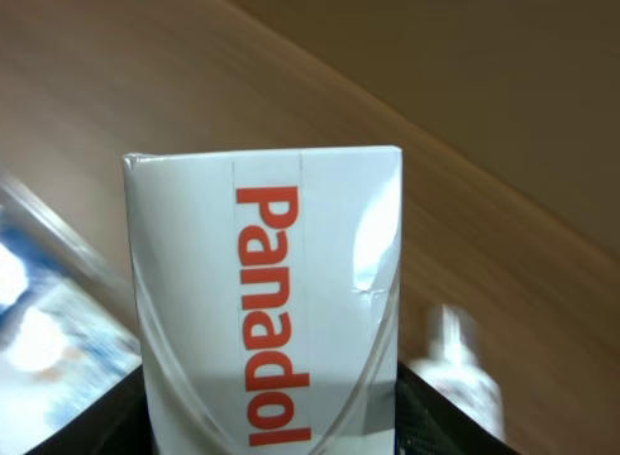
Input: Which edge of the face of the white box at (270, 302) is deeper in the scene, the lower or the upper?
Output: Lower
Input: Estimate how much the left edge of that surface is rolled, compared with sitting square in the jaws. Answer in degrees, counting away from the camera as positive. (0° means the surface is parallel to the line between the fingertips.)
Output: -10
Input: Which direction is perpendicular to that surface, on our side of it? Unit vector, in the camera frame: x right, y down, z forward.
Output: [0.23, 0.09, -0.97]
